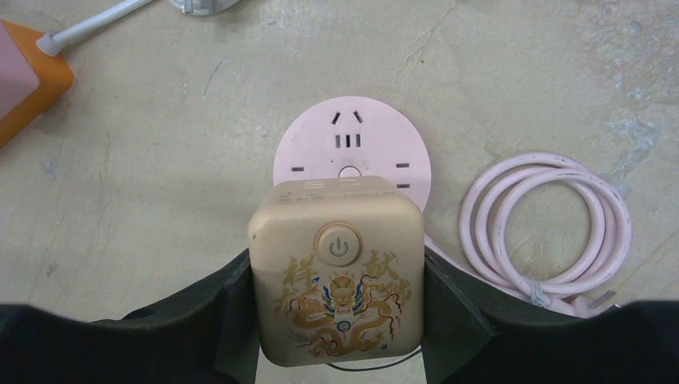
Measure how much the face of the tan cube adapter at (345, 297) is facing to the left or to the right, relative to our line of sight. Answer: 3 degrees right
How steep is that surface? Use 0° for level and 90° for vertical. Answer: 11 degrees
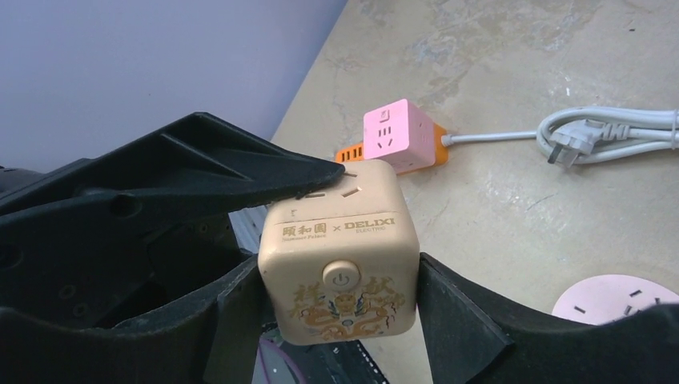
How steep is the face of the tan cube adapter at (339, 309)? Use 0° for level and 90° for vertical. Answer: 60 degrees
